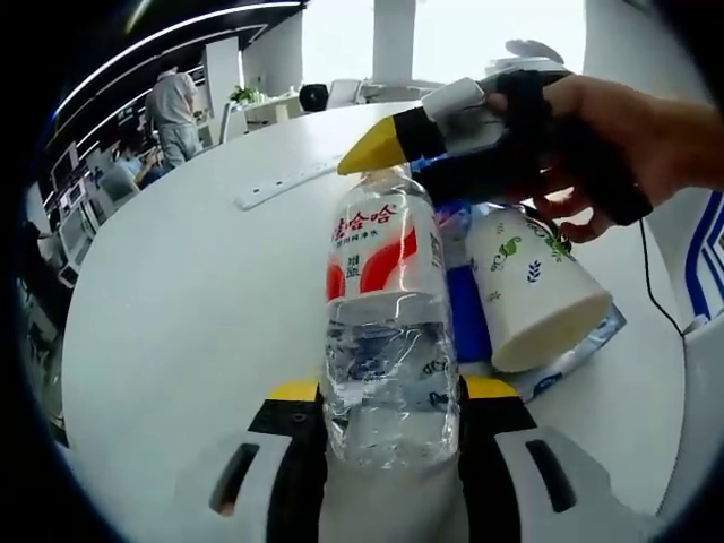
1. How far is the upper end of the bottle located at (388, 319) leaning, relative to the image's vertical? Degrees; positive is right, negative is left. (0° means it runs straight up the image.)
0
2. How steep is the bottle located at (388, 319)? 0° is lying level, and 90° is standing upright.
17 degrees
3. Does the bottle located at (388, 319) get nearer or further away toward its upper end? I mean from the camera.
further away
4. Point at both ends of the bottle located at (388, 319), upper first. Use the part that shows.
(386, 168) and (388, 468)
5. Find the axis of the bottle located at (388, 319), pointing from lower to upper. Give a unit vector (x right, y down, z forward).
[0.04, -0.90, 0.44]
